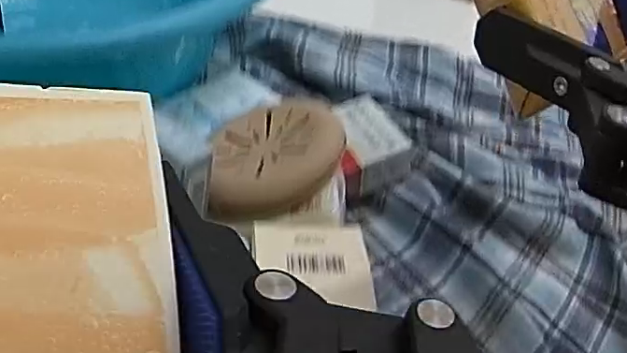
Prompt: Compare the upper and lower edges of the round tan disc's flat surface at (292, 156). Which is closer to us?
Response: The lower edge

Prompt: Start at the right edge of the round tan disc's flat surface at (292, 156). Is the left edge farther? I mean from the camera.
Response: Yes

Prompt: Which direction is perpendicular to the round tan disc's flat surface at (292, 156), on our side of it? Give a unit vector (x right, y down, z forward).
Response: [-0.16, -0.74, -0.65]

